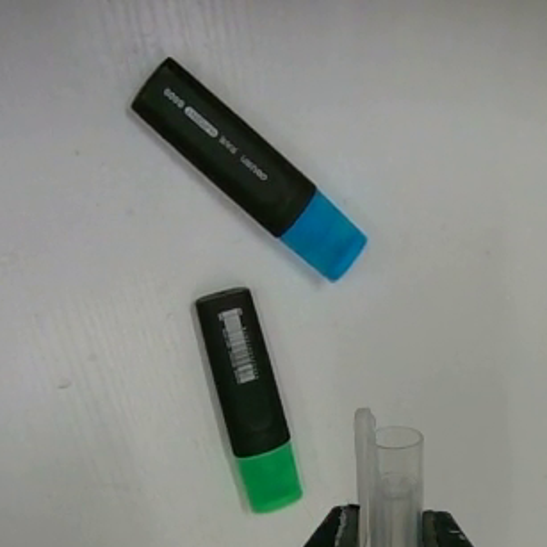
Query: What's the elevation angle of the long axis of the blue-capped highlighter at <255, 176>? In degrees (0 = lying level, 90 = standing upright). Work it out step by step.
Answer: Ends: right <351, 262>; left <147, 80>
Axis, left to right (right, down, forward): [0.74, 0.60, 0.30]
Up: [0.31, 0.17, -0.93]
Result: 3°
